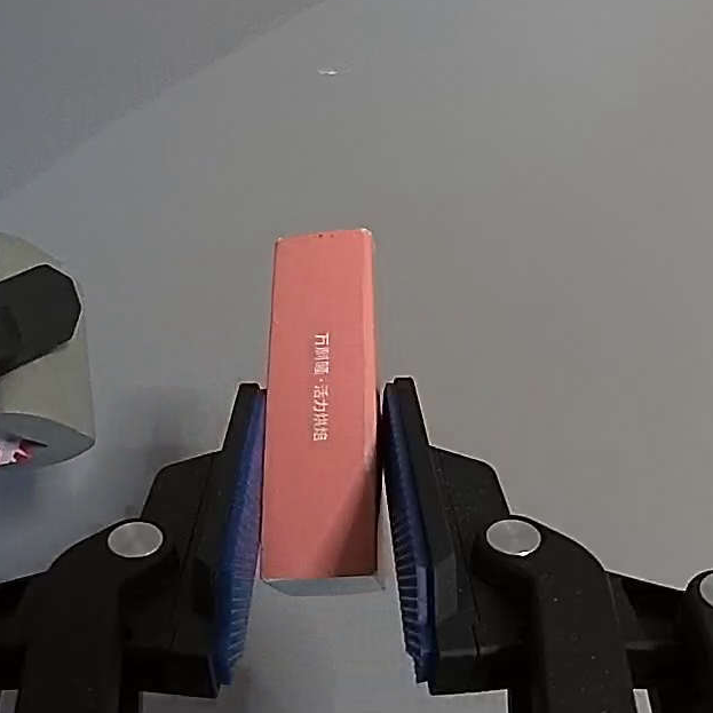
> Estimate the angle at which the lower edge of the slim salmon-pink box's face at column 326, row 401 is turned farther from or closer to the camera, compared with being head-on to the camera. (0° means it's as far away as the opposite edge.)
closer to the camera by 23 degrees
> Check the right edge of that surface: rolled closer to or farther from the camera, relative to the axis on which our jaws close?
closer to the camera
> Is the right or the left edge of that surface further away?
the left edge
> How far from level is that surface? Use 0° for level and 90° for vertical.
10 degrees
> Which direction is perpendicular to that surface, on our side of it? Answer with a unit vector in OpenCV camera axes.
[-0.15, -0.44, -0.88]
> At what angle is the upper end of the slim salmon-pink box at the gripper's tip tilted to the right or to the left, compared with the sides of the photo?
to the right by 1 degree
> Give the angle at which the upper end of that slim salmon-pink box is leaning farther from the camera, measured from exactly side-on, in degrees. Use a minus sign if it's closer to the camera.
24
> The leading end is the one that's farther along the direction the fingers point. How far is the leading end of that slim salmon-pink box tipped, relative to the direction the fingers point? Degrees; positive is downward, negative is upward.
-38
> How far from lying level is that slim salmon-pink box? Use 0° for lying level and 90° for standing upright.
2 degrees
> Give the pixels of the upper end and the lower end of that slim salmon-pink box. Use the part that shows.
column 325, row 230 and column 319, row 590
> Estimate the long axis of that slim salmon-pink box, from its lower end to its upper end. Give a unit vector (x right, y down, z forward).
[-0.01, -0.89, 0.45]
